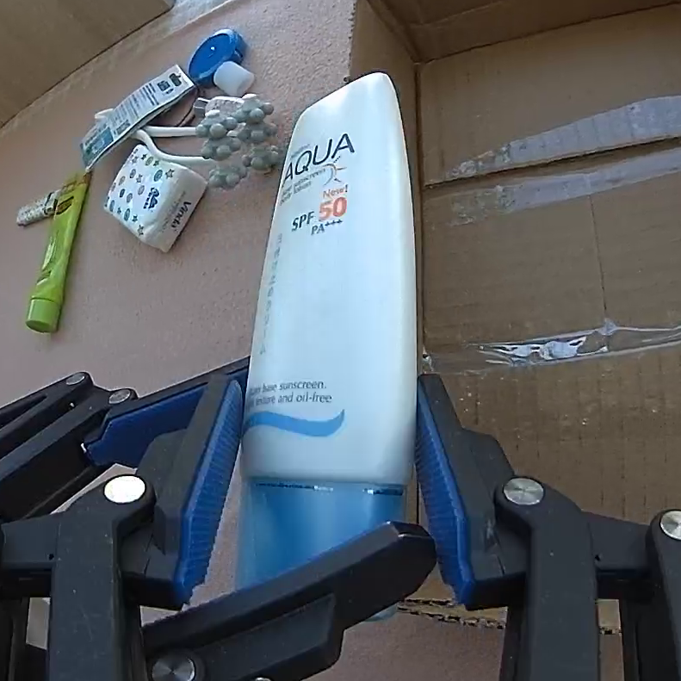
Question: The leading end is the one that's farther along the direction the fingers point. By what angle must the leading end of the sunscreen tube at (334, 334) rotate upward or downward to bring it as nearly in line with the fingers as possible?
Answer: turn it downward by 50 degrees

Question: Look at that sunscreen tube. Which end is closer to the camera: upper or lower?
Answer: the lower end

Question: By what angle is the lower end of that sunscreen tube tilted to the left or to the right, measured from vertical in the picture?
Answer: to the left by 5 degrees

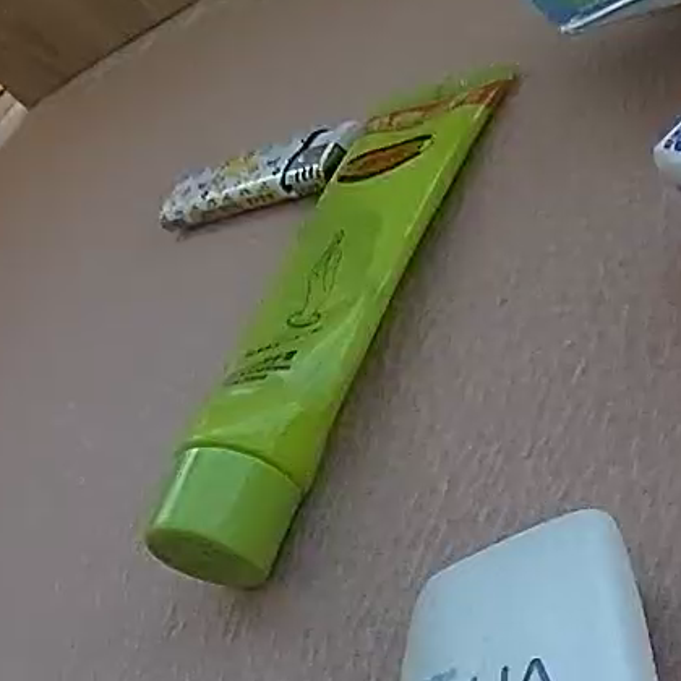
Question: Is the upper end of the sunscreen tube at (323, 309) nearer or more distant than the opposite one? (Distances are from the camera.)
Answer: more distant

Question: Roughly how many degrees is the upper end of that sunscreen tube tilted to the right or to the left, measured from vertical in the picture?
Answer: to the right by 27 degrees

